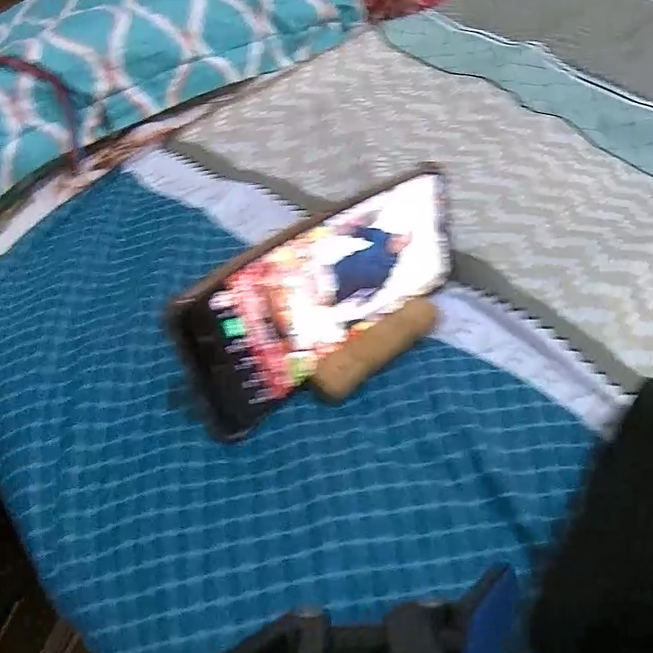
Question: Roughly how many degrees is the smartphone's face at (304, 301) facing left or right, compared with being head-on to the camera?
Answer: right by 34°

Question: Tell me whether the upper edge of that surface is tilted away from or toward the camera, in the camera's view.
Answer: toward the camera

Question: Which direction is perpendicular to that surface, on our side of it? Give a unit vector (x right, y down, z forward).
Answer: [0.58, 0.26, -0.77]

